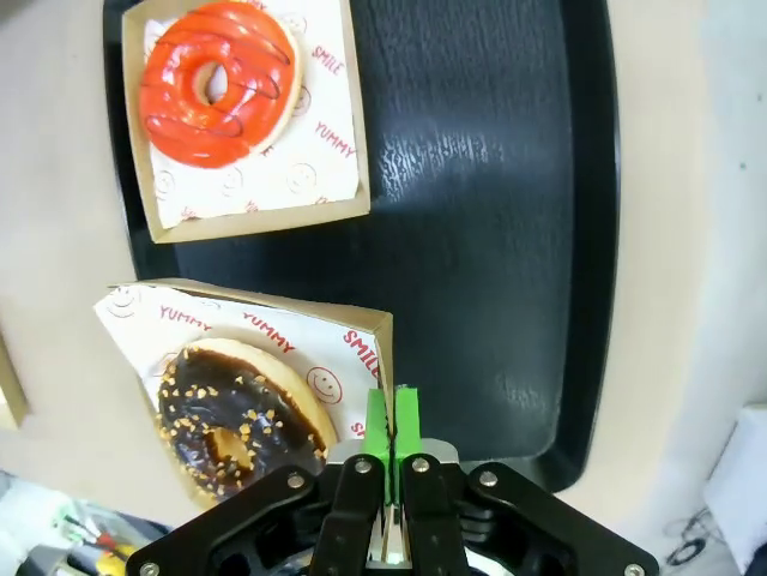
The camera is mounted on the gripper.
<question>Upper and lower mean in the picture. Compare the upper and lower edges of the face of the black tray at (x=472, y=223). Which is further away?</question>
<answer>lower</answer>
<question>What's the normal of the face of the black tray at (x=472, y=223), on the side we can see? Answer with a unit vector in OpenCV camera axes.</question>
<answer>[-0.10, 0.34, -0.93]</answer>
